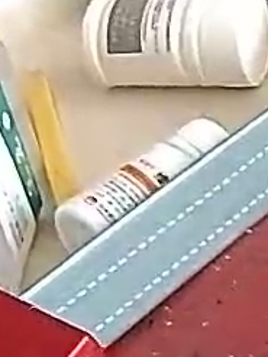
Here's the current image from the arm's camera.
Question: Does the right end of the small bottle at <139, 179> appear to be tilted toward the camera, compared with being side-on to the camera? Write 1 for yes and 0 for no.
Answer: 0

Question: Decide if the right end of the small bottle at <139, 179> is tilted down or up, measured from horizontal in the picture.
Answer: Up

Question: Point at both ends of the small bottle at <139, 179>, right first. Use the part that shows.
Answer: <220, 122> and <58, 237>

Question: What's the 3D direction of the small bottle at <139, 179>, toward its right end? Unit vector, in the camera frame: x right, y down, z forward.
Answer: [0.74, -0.52, 0.44]

